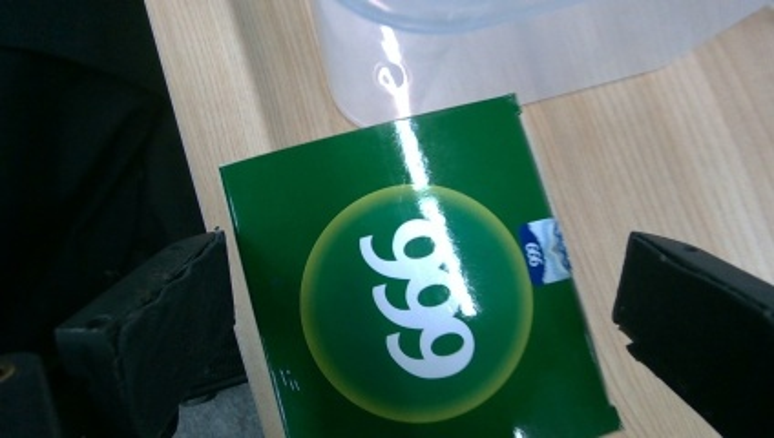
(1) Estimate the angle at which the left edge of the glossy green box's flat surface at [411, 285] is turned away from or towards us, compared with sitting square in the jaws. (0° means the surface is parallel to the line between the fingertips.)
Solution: 2 degrees towards us.
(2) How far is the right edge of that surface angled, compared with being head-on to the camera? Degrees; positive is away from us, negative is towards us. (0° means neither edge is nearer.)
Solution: 6
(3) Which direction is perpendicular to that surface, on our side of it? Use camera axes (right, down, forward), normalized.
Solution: x=0.04, y=-0.12, z=-0.99
